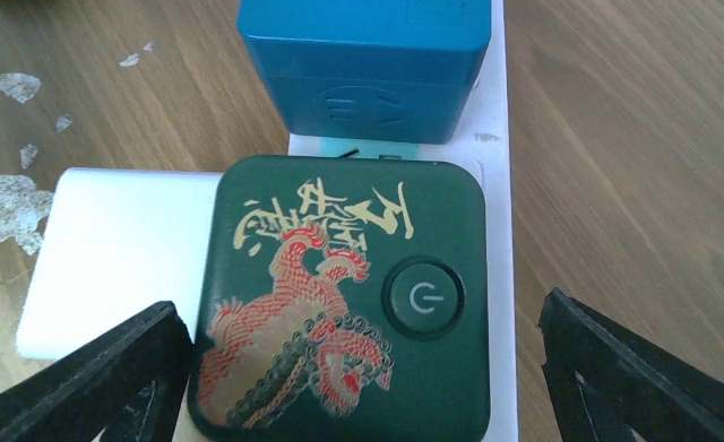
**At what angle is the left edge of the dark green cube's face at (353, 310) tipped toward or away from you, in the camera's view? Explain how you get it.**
Normal (right, down, forward): [-0.03, -0.22, -0.98]
Result: Away by 3°.

